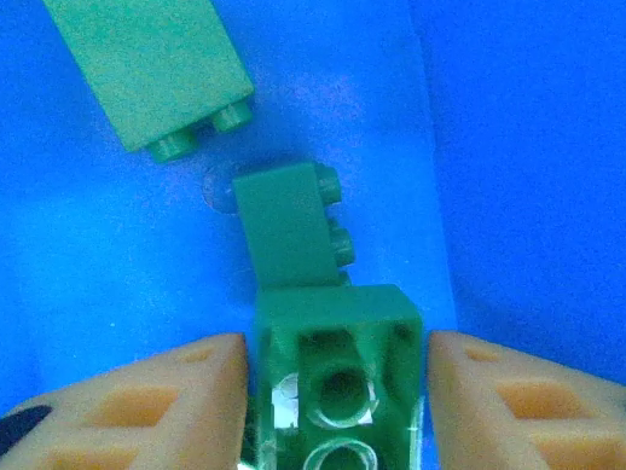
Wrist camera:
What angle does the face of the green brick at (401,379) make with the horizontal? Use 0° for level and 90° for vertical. 4°
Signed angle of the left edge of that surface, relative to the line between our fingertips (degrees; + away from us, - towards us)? -6
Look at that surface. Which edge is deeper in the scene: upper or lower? lower
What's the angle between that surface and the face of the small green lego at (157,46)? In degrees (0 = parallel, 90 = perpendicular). 2°
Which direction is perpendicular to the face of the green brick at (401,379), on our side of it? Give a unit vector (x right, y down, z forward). [0.06, 0.21, -0.98]
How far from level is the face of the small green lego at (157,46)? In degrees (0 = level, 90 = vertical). 2°
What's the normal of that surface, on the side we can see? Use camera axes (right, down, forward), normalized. [0.09, 0.20, -0.98]
